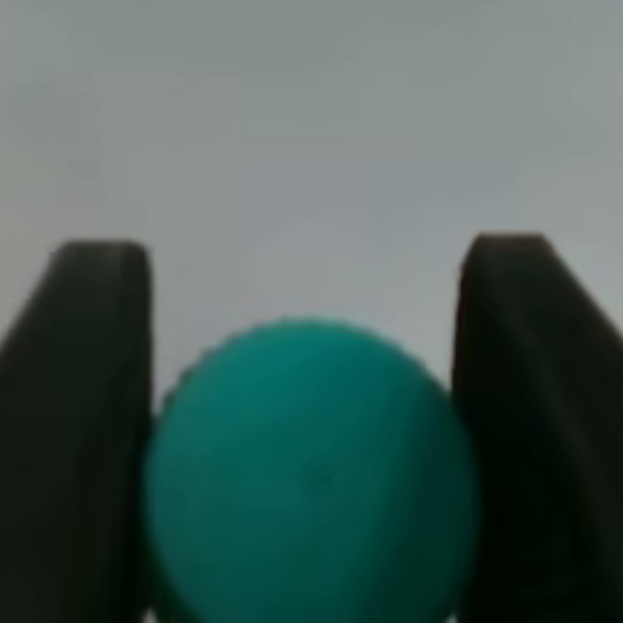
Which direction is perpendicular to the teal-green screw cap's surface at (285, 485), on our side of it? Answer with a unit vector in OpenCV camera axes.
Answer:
[0.12, -0.43, -0.90]
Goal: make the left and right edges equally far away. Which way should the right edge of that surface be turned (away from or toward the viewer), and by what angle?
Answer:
turn it 7° toward the viewer
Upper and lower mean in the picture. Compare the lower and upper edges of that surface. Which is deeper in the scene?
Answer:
upper
